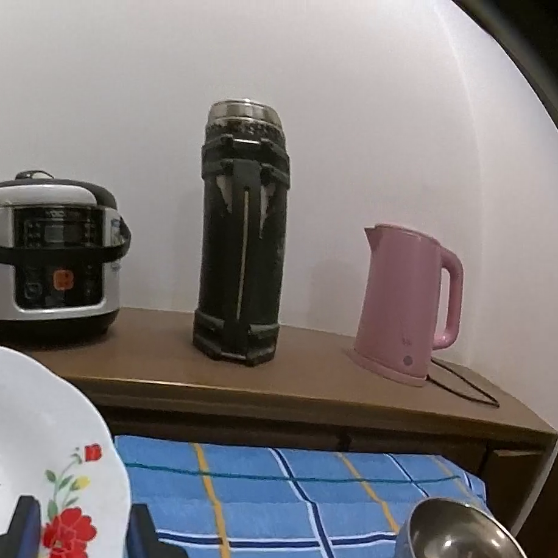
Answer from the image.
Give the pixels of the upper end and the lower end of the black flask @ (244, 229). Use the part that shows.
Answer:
(244, 99) and (231, 361)
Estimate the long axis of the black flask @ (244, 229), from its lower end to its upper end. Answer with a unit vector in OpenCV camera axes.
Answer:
x=0.15, y=-0.99, z=-0.04
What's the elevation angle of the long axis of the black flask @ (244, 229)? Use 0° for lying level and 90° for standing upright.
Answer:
88°
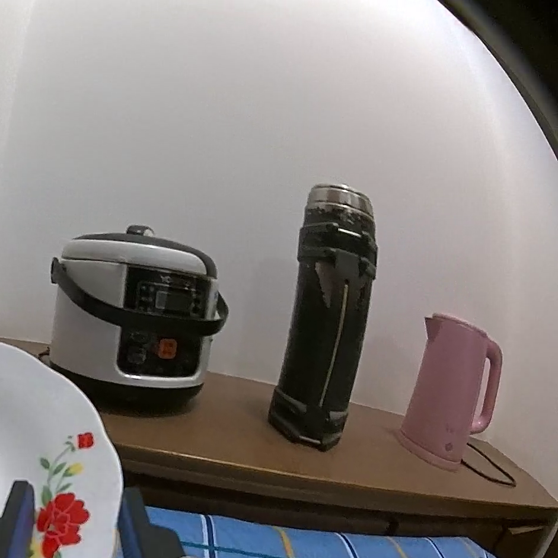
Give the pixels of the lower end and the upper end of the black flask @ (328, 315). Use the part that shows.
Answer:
(301, 443) and (333, 184)
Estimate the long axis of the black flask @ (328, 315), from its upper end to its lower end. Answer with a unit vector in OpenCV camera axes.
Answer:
x=-0.13, y=0.98, z=-0.11
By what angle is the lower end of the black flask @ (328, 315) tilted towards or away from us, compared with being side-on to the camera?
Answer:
towards by 3°
